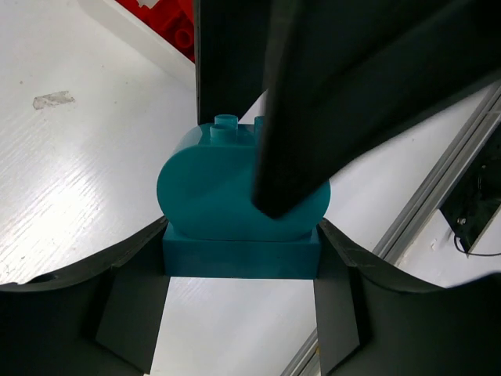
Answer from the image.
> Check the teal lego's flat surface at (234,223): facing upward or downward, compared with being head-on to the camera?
downward
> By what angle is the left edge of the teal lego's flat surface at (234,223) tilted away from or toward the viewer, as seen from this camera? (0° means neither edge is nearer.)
away from the viewer by 3 deg
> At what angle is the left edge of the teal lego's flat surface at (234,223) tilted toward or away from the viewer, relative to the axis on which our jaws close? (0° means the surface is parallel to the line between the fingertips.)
toward the viewer by 1 deg
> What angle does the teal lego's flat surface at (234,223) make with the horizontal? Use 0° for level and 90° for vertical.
29 deg
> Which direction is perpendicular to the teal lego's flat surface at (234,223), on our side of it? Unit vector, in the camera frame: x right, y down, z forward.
[0.01, 0.45, -0.89]
